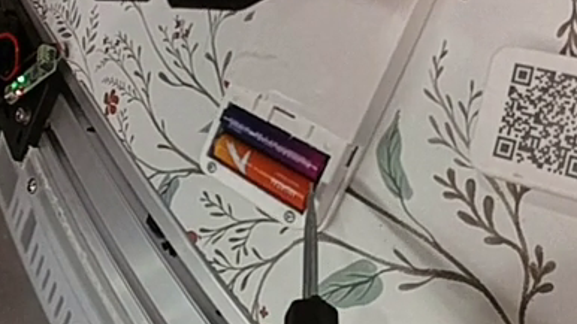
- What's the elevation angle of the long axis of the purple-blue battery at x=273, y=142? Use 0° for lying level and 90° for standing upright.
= 7 deg
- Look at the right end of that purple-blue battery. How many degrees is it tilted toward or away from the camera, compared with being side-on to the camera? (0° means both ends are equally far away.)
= 30 deg toward
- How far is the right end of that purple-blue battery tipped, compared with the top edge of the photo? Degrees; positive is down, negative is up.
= 29
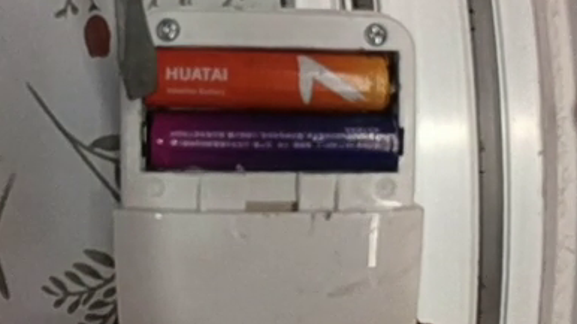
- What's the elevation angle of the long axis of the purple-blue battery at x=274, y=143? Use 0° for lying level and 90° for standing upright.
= 2 deg
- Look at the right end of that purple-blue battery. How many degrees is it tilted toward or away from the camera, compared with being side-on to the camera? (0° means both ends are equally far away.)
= 6 deg away
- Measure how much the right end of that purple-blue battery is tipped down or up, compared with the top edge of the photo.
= 1 deg down
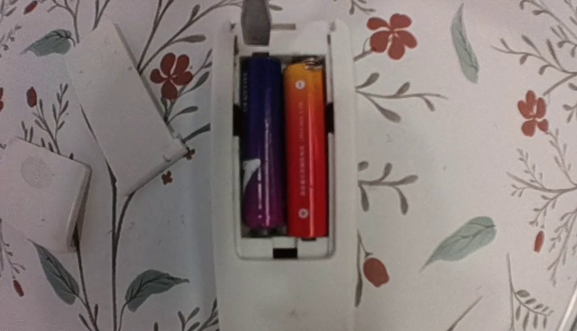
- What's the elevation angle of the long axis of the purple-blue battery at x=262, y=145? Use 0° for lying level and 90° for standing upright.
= 1 deg
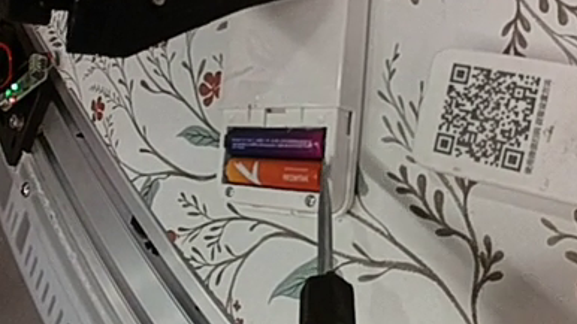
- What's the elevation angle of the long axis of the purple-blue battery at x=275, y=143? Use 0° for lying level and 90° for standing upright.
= 3 deg
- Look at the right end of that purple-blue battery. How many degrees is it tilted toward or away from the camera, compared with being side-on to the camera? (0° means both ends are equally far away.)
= 36 deg toward
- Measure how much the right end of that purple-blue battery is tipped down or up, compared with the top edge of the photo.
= 3 deg down
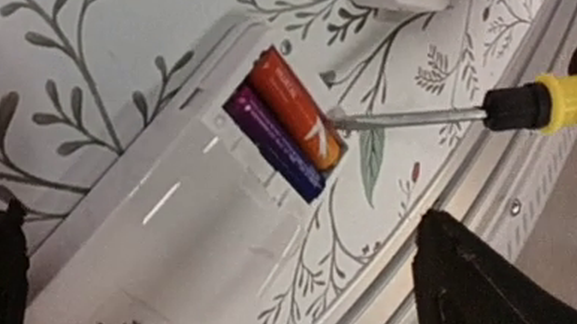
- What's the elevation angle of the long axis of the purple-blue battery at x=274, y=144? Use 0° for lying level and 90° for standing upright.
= 2 deg
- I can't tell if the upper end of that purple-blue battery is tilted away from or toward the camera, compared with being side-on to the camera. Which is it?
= toward
